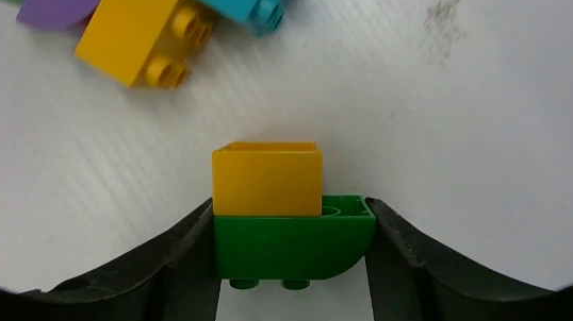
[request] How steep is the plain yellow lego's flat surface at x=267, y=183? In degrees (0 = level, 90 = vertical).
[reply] 1 degree
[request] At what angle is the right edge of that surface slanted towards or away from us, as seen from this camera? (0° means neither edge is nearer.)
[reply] towards by 4 degrees
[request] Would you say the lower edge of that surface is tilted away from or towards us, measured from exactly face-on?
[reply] away
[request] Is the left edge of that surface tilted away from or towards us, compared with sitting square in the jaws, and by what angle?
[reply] 0 degrees
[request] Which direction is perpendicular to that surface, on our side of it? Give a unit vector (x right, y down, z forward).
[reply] x=-0.03, y=0.16, z=-0.99
